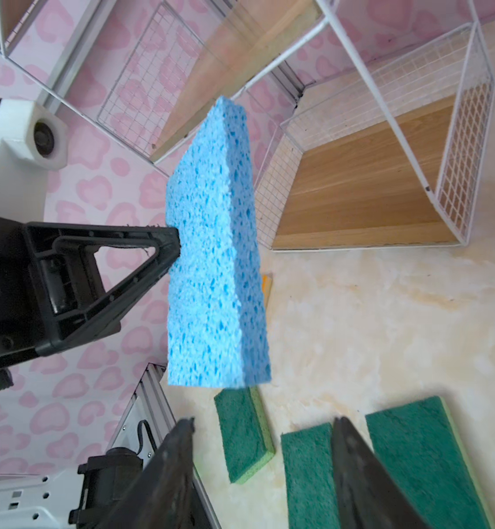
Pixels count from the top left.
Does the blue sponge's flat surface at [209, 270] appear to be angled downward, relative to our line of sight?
No
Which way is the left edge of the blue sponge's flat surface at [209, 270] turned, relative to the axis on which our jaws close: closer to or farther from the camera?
Farther
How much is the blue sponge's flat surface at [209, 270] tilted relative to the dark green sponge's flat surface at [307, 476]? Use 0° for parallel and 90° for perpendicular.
19°
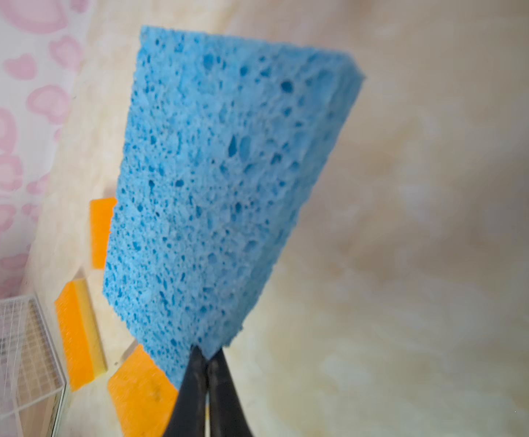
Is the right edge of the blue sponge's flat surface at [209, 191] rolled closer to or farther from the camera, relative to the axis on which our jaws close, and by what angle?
42° closer
